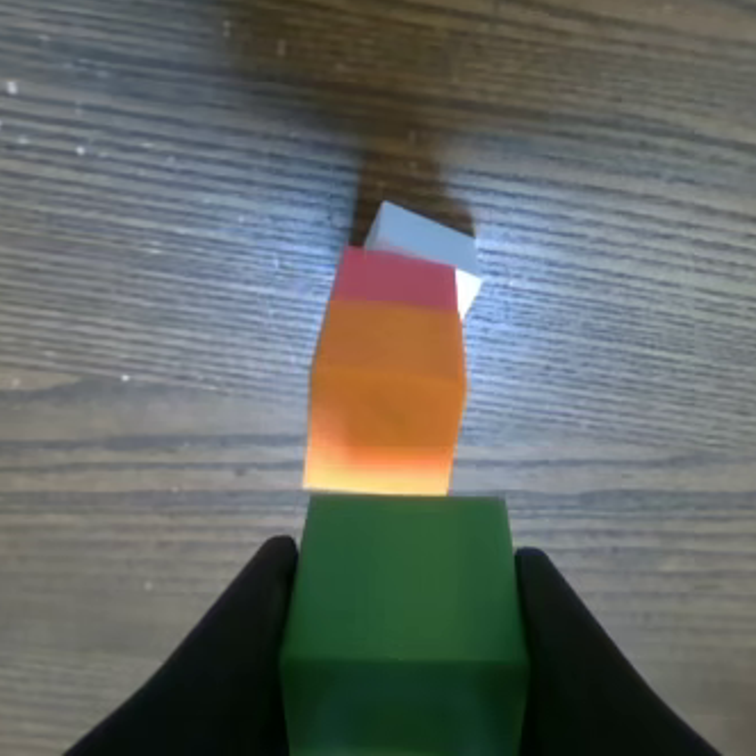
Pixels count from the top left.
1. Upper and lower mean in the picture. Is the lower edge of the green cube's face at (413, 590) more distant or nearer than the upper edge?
Nearer.
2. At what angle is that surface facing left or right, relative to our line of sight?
3 deg right.
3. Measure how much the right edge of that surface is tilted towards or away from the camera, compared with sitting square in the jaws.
1 deg away.
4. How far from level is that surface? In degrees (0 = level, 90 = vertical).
83 deg.
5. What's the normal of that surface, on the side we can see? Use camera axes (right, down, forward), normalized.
[0.01, -0.78, -0.62]
